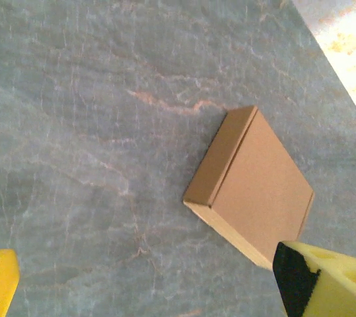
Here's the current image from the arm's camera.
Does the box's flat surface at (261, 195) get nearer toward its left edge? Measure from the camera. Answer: Yes
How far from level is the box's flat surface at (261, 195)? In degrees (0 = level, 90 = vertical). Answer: 1°
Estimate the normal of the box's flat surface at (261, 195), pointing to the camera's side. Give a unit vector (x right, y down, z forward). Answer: (0.66, 0.01, -0.75)
